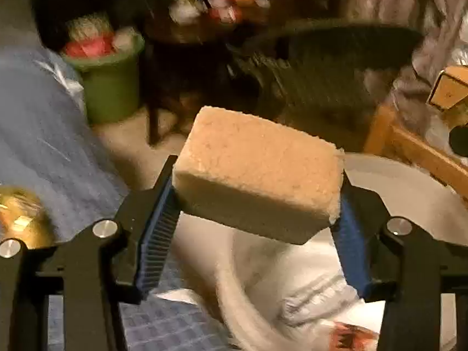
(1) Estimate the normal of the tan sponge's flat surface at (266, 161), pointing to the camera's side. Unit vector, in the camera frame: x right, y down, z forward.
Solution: x=0.12, y=-0.46, z=-0.88
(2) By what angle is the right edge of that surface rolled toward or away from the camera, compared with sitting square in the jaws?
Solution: 9° away from the camera
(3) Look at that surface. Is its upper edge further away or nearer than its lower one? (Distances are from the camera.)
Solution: further away
